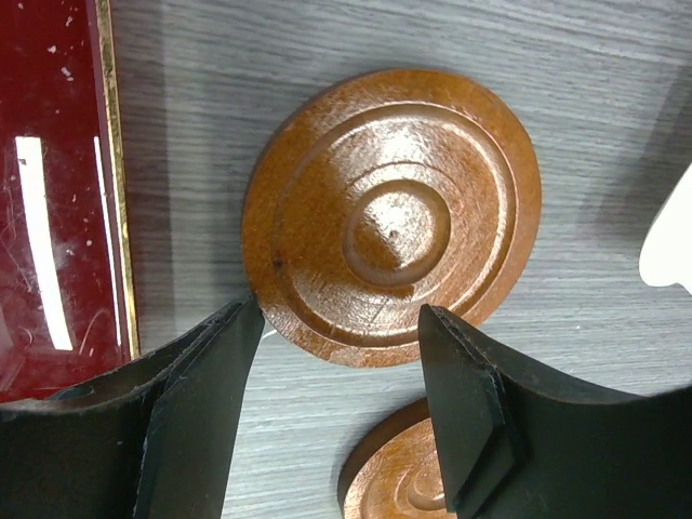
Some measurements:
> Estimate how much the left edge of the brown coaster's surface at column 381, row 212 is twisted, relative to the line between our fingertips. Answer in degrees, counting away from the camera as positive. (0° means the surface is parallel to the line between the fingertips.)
-13
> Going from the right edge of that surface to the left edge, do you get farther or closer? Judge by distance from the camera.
closer
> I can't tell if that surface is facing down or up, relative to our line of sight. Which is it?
down
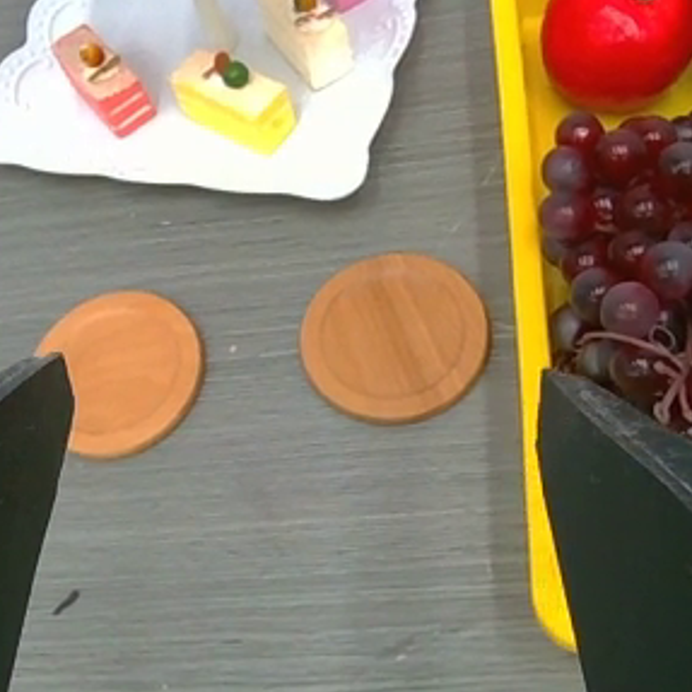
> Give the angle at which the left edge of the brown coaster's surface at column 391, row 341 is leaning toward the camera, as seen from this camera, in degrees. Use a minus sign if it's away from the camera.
-6
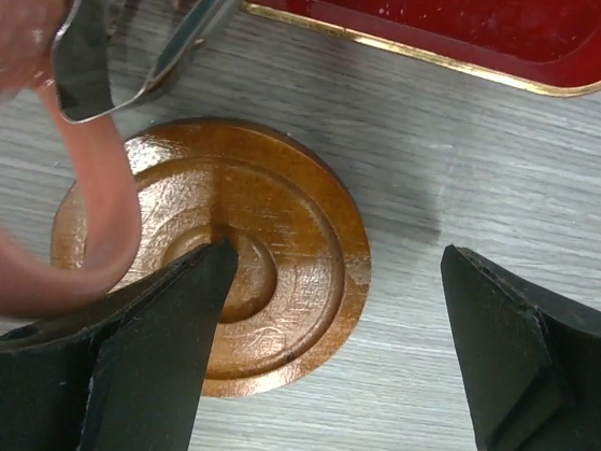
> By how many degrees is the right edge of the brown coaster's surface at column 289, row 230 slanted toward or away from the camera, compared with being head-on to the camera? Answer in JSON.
{"direction": "toward", "degrees": 4}
